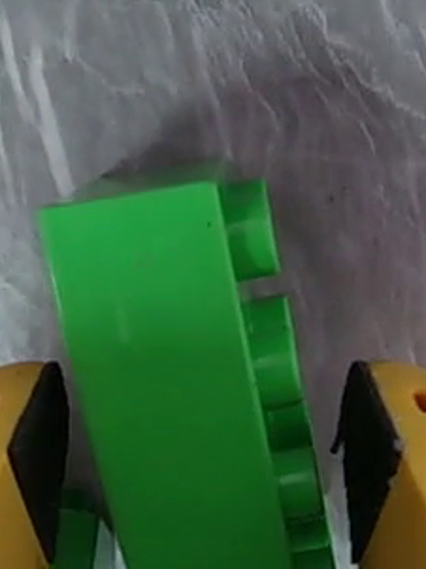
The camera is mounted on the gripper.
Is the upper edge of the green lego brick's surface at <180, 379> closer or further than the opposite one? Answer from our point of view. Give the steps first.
Normal (right, down, forward): [-0.08, 0.23, -0.97]
Result: Closer.
